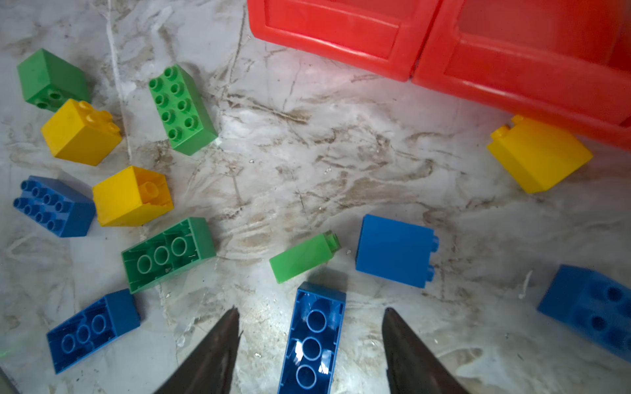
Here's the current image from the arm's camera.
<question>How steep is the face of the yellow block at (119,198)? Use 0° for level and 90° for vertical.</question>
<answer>1°</answer>
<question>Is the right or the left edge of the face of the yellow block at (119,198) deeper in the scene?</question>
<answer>left</answer>
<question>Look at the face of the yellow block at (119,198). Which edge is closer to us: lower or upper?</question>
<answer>lower</answer>
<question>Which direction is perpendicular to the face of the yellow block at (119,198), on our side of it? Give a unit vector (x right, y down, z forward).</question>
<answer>(-0.15, -0.12, -0.98)</answer>
